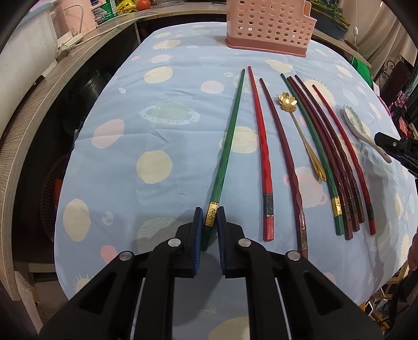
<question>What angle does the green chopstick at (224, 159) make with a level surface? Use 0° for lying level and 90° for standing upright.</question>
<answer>1°</answer>
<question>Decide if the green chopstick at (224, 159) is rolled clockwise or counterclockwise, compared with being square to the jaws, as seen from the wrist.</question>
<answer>clockwise</answer>
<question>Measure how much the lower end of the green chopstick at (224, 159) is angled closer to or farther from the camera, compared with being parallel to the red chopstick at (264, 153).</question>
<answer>1° closer to the camera</answer>
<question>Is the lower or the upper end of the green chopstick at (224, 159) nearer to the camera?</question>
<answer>the lower end</answer>
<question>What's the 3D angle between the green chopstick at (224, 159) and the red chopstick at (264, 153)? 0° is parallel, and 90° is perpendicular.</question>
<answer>10°</answer>
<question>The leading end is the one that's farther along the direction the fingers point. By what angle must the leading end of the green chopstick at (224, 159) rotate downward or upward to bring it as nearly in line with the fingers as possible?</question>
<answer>turn it 51° downward</answer>
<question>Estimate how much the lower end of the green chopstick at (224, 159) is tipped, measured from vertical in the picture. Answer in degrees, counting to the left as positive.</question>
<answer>13</answer>
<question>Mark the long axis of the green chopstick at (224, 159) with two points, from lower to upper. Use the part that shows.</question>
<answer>(202, 250) and (243, 68)</answer>
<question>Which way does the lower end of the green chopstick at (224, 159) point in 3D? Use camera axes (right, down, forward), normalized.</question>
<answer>[-0.24, 0.89, -0.39]</answer>
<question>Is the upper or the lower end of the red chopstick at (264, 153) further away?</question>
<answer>the upper end</answer>
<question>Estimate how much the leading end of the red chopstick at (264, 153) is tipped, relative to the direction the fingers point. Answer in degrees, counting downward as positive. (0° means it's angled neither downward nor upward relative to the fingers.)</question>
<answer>-51</answer>
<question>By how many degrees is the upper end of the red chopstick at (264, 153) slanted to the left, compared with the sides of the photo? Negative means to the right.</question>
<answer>6</answer>
